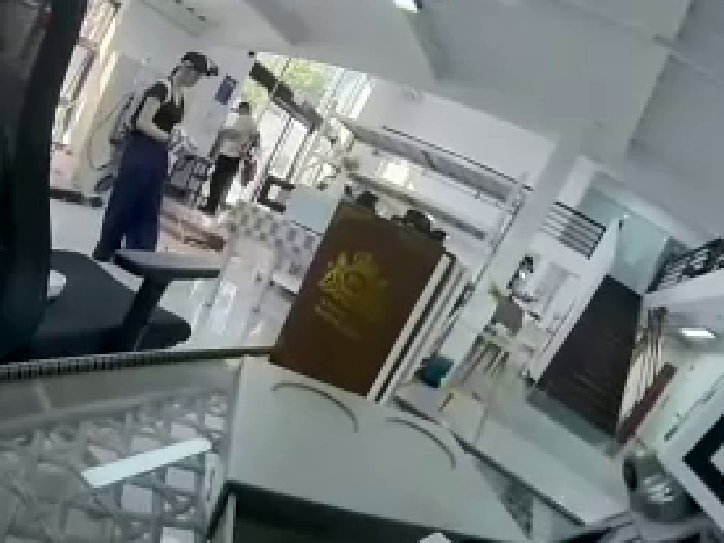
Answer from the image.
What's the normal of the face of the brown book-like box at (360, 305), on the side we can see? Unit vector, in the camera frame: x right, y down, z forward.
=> x=-0.48, y=-0.18, z=-0.86
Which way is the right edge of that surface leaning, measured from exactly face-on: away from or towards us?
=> towards
